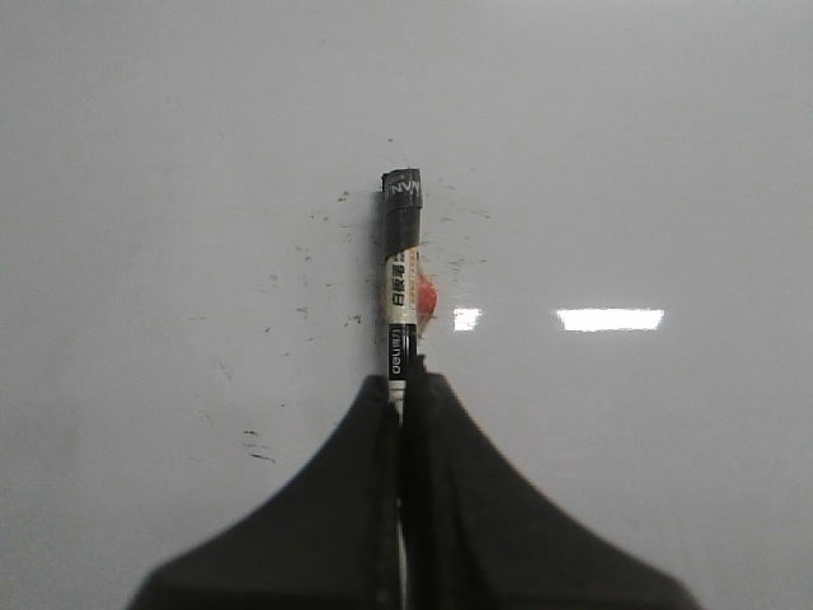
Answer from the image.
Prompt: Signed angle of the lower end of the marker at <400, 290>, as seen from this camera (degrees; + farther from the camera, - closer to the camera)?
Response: -11

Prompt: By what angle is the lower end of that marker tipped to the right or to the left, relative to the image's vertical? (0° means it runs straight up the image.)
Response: 0°

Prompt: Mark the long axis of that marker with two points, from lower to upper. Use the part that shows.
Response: <400, 412> and <401, 169>

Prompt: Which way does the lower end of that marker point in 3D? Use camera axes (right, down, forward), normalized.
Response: (0.00, 0.99, -0.15)

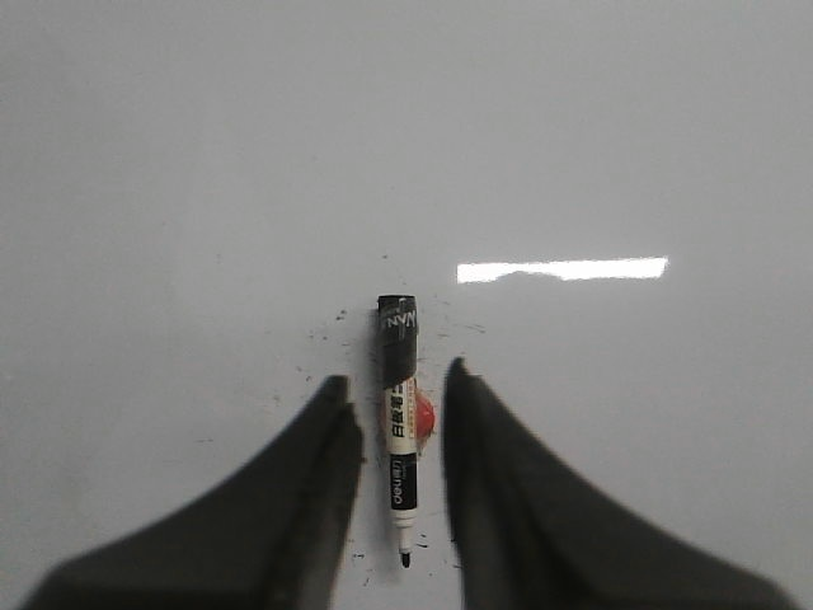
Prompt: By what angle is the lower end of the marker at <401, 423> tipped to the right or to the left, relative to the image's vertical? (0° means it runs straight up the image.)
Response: 2° to the right

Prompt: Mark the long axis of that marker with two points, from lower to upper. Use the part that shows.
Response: <406, 567> and <397, 295>

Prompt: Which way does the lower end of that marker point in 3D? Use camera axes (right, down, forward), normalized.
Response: (0.04, 1.00, 0.02)

